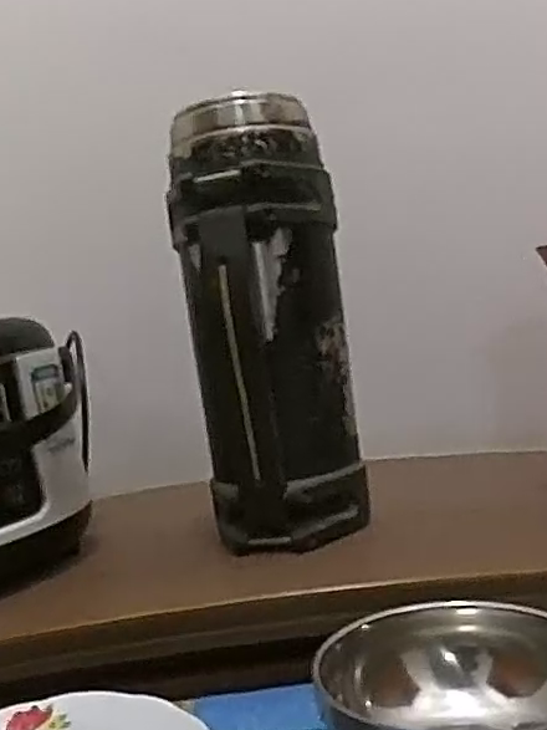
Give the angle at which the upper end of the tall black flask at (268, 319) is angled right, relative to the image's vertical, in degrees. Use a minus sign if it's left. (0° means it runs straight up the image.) -5
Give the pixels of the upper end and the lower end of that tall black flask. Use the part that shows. (247, 90) and (289, 553)
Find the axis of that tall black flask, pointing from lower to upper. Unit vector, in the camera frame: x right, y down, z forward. x=-0.09, y=-1.00, z=-0.02
